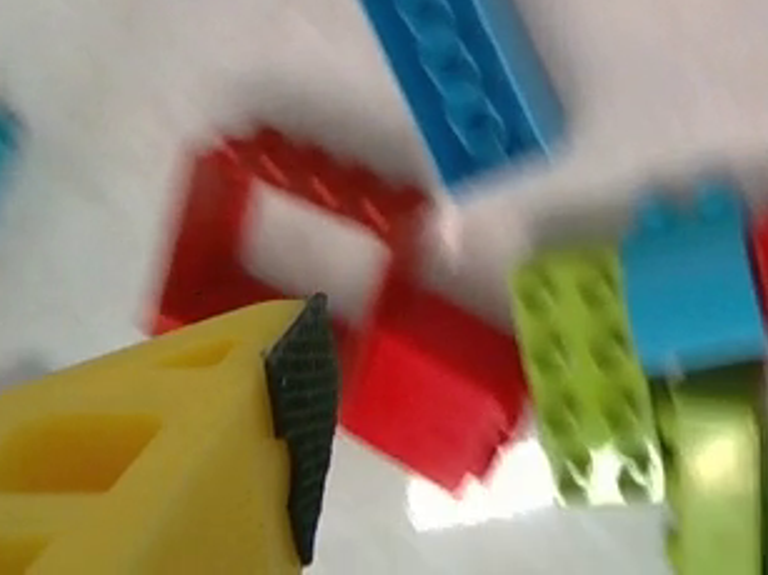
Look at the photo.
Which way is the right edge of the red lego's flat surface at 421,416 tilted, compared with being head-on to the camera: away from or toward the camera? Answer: toward
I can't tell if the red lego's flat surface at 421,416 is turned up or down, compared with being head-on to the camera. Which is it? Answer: down
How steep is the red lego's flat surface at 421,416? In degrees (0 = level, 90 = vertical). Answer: 1 degree
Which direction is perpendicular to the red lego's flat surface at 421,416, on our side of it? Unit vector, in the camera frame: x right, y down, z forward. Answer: x=-0.44, y=0.32, z=-0.84
